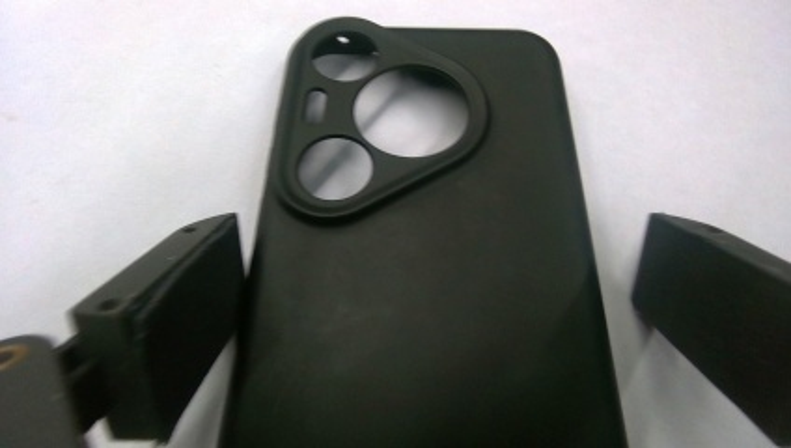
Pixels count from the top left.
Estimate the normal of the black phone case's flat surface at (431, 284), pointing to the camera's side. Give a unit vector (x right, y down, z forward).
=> [0.01, -0.39, -0.92]
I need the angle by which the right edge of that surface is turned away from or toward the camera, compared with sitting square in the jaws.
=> 0 deg.
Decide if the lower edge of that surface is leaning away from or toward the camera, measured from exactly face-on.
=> Toward.
